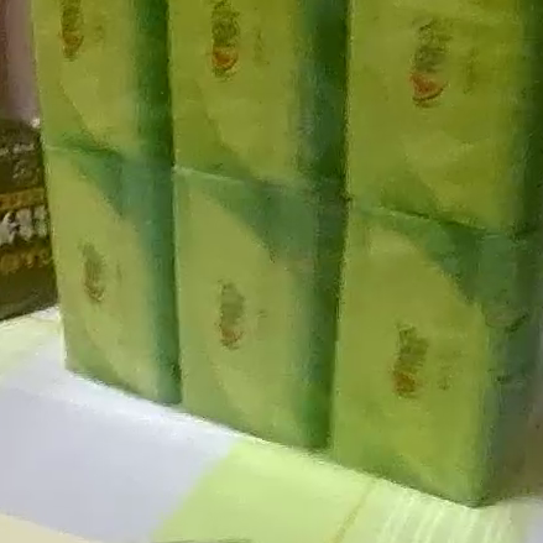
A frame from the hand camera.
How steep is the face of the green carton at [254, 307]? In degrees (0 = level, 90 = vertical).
90°

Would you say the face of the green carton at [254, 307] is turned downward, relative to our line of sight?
Yep

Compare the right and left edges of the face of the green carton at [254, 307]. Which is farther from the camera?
The left edge

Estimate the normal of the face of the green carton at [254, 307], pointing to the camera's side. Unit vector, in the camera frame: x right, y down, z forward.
(-0.48, 0.33, -0.81)

